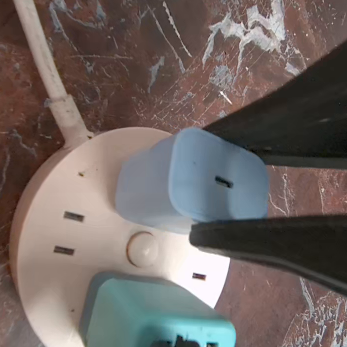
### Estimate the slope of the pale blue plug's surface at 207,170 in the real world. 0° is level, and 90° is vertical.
7°.

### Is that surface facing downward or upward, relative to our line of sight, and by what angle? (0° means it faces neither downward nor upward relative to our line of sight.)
11° upward.

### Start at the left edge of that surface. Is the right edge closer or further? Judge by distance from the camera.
Further.

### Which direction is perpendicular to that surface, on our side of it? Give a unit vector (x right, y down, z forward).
[0.53, -0.14, -0.84]

